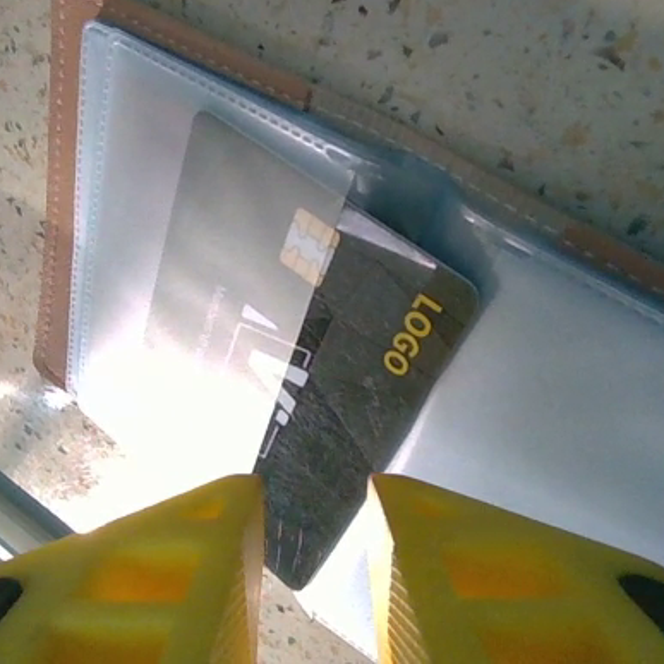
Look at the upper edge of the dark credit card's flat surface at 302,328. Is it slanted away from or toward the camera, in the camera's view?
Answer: Toward
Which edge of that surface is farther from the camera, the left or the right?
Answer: Left
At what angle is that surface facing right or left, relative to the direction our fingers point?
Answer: 36 deg left
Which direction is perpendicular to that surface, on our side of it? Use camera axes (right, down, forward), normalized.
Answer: (-0.56, 0.38, -0.74)
